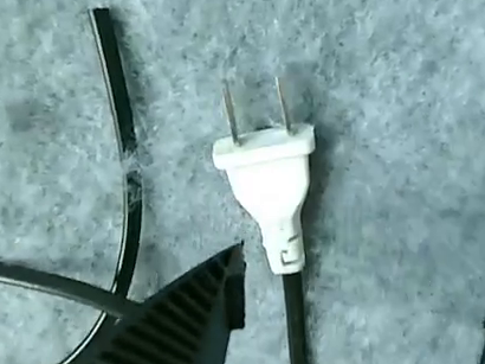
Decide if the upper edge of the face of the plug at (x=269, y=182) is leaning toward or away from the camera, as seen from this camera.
toward
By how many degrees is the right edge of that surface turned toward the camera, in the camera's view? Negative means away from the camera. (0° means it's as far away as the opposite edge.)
3
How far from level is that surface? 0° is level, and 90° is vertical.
1°
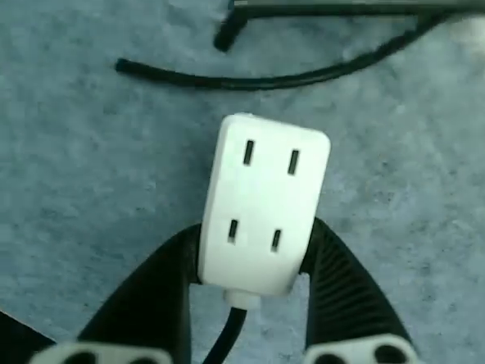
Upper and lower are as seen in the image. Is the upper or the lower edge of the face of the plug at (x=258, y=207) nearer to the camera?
upper
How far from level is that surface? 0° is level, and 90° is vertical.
23°
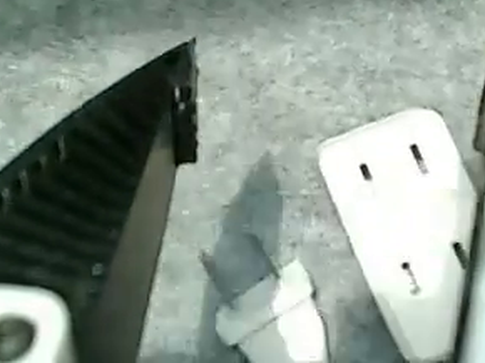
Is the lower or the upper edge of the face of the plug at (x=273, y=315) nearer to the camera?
upper
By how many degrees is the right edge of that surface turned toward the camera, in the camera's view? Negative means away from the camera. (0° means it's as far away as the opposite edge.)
0
